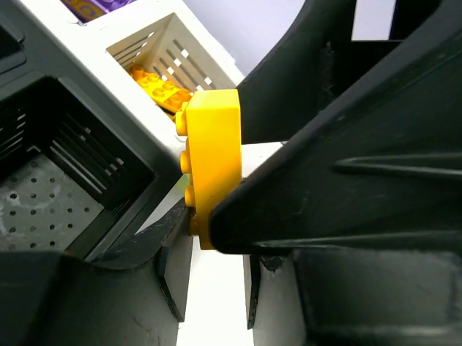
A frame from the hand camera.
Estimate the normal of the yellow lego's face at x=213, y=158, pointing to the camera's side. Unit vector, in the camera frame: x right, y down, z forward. [0.00, 0.44, -0.90]
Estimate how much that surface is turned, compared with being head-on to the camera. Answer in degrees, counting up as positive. -23
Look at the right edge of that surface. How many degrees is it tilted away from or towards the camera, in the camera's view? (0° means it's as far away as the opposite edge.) Towards by 3°.
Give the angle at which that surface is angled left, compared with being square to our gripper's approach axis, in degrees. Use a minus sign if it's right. 0
